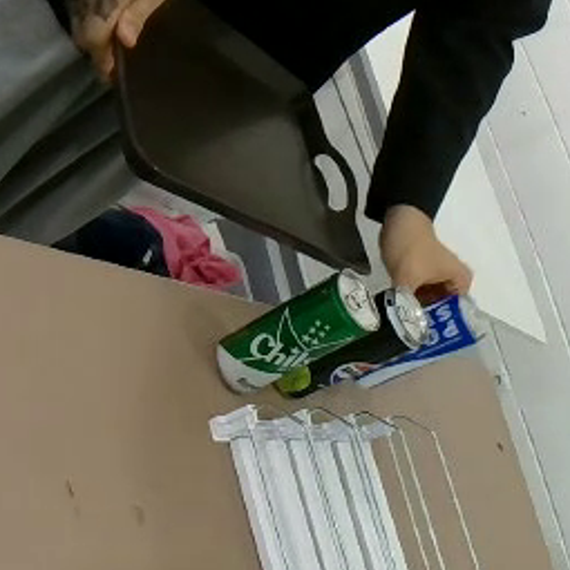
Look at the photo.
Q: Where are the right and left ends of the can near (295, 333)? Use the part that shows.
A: (368, 291) and (222, 375)
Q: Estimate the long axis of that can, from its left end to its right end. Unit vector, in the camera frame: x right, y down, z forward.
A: (0.76, -0.46, -0.46)
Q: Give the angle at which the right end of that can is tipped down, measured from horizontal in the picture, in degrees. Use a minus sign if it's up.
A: -30
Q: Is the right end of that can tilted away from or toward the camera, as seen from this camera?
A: toward the camera
